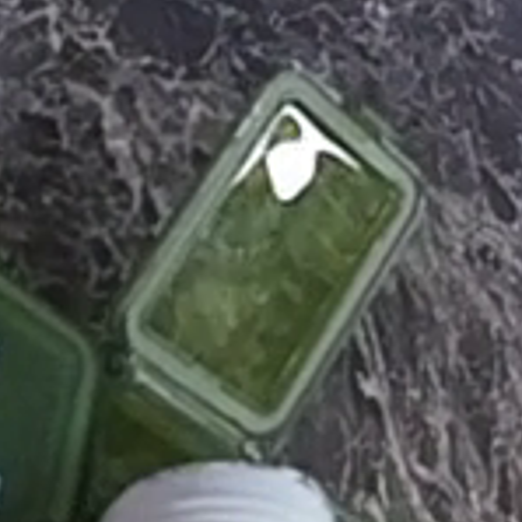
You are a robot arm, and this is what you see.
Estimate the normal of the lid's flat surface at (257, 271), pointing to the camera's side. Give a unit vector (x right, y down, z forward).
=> [0.50, 0.07, -0.86]
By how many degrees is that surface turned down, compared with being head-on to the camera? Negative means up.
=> 5
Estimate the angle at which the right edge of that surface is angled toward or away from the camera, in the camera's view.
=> Away by 30 degrees
